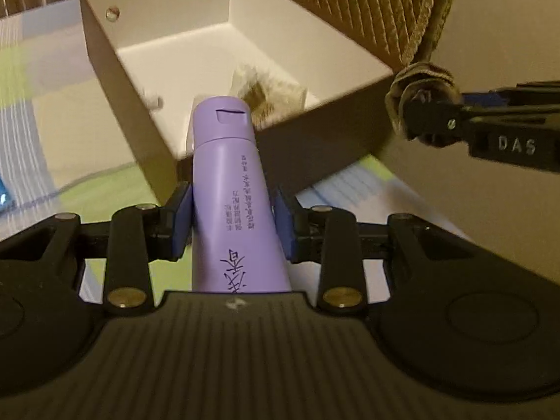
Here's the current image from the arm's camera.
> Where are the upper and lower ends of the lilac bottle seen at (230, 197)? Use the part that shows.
(219, 96) and (242, 298)
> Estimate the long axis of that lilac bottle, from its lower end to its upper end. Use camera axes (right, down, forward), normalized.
(-0.18, -0.84, 0.51)
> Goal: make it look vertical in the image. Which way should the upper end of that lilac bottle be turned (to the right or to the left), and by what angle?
turn it 6 degrees to the right
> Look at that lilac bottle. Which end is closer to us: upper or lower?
the lower end
